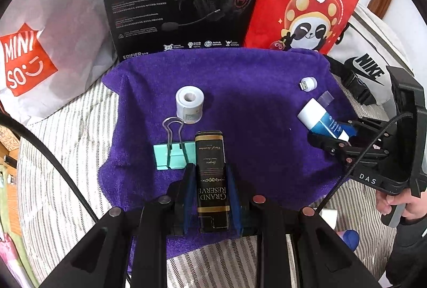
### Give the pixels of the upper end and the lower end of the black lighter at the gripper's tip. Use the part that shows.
(x=209, y=131) and (x=215, y=231)

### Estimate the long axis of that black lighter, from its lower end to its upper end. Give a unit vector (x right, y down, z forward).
x=-0.07, y=-0.95, z=0.32

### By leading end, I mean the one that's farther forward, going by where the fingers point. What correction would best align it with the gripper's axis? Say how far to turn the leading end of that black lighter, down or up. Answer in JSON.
{"turn": "down", "degrees": 50}

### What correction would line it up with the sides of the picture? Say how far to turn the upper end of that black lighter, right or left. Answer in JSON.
{"turn": "right", "degrees": 4}

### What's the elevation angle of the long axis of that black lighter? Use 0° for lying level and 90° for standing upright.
2°

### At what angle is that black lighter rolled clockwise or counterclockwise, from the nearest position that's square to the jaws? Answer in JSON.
{"direction": "counterclockwise", "degrees": 5}

